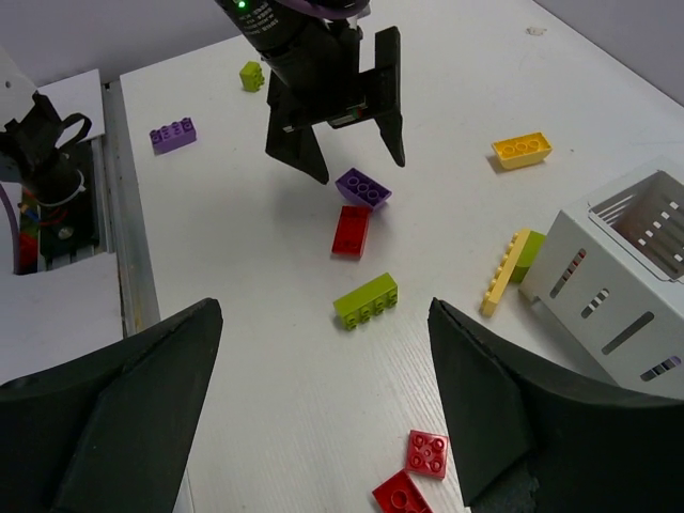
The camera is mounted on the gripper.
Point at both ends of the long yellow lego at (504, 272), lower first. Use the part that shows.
(484, 315) and (525, 227)
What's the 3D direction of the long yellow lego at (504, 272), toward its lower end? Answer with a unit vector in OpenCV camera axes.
x=-0.52, y=0.76, z=-0.40
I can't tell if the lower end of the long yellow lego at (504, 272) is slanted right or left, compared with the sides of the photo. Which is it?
Left.
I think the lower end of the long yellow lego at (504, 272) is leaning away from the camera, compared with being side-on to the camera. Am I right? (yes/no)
No.
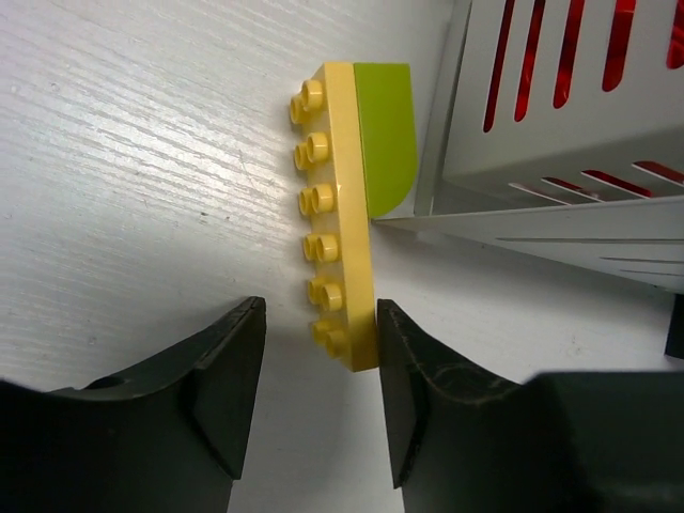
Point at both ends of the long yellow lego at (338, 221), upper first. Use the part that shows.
(327, 62) and (348, 371)
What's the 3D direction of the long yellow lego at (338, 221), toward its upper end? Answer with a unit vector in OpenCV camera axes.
x=-0.07, y=-0.99, z=-0.11
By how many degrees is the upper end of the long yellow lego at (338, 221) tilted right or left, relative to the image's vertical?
4 degrees left.
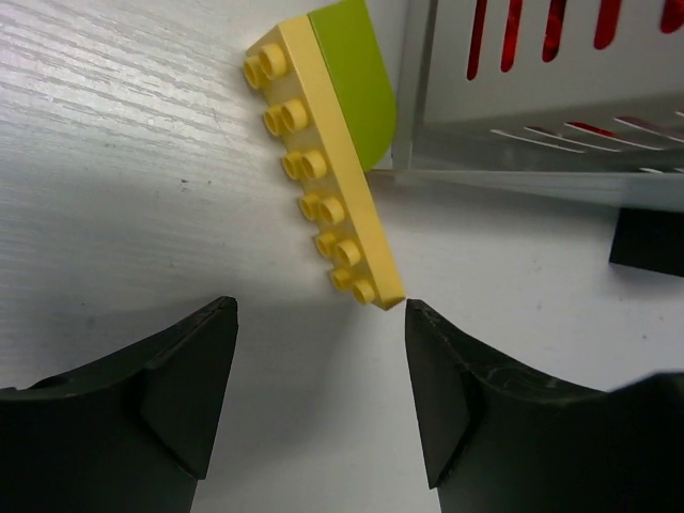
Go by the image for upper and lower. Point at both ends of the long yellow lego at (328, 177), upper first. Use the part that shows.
(273, 26) and (377, 312)
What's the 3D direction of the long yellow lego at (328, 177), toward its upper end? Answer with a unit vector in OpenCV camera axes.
x=-0.33, y=-0.86, z=-0.39
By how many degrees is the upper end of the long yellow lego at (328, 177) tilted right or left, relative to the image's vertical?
20 degrees left.
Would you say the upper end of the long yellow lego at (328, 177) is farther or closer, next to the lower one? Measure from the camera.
Closer.
